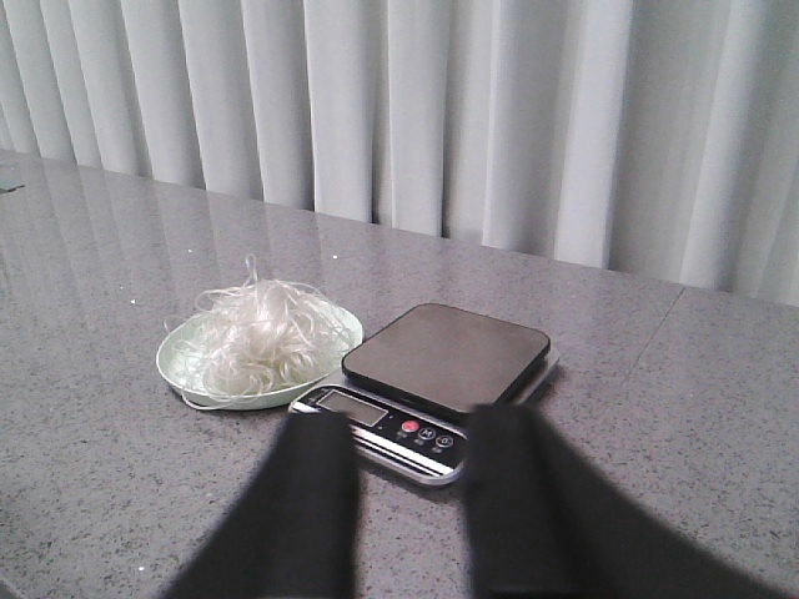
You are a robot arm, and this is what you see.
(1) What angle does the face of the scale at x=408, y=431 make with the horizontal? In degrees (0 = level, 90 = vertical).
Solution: 6°
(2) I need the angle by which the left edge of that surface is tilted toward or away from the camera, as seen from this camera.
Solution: away by 7°
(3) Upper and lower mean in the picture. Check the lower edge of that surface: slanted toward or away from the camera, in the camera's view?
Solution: toward
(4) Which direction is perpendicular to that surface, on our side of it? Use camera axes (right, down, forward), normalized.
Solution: (-0.09, -0.86, -0.51)
